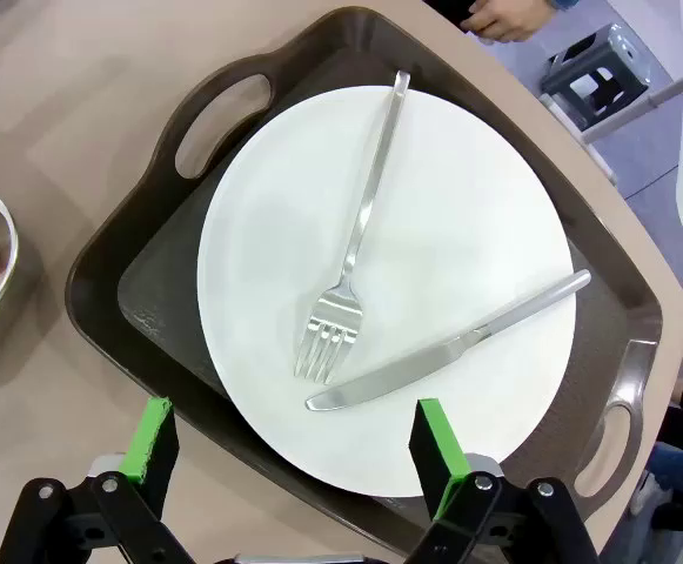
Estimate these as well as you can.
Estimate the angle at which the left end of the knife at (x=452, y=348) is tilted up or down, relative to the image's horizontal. down by 27 deg
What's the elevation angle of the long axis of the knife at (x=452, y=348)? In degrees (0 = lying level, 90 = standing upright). 4 deg
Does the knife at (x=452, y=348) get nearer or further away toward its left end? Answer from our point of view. nearer
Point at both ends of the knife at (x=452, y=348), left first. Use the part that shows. (x=309, y=414) and (x=589, y=273)
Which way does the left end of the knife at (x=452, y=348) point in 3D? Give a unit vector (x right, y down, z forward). x=-0.90, y=0.36, z=-0.25
